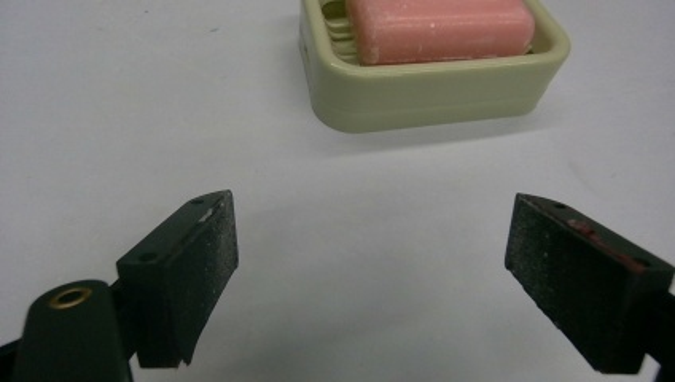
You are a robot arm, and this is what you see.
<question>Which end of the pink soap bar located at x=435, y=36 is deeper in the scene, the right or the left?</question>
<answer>the right end</answer>
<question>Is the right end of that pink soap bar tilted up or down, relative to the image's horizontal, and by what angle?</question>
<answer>2 degrees up</answer>
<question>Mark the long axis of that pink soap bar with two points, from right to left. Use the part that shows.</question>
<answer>x=533, y=33 and x=348, y=40</answer>
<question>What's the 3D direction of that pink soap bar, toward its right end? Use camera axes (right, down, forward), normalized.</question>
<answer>(0.99, -0.09, 0.11)</answer>
